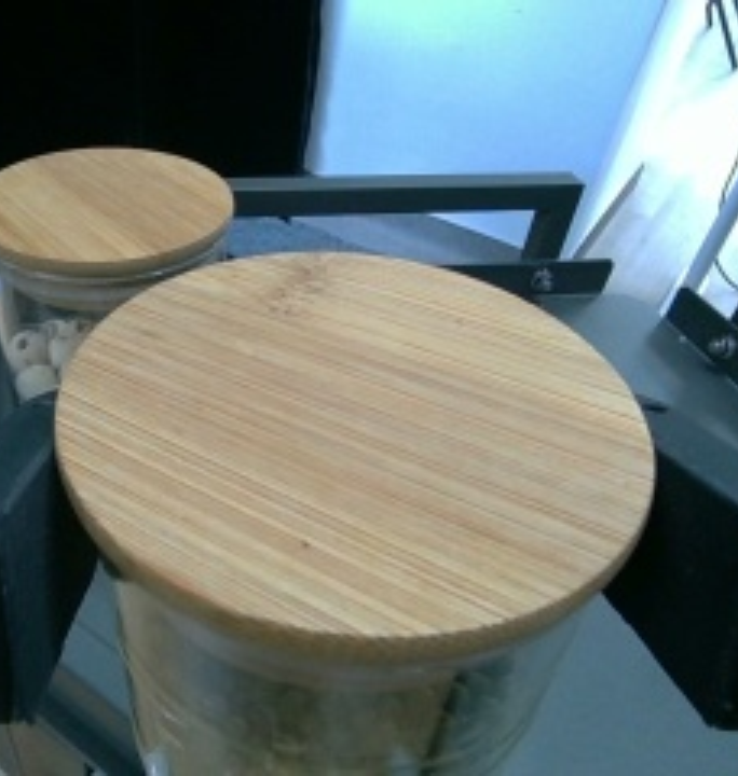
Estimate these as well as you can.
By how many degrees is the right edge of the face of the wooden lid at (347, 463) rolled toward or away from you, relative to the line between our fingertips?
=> away from me by 1°
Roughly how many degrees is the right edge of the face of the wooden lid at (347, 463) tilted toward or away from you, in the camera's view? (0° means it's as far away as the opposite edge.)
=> away from me by 7°
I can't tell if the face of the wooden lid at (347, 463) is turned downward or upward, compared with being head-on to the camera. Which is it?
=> upward
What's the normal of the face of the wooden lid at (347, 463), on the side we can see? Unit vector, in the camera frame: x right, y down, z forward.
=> [0.11, -0.74, -0.67]
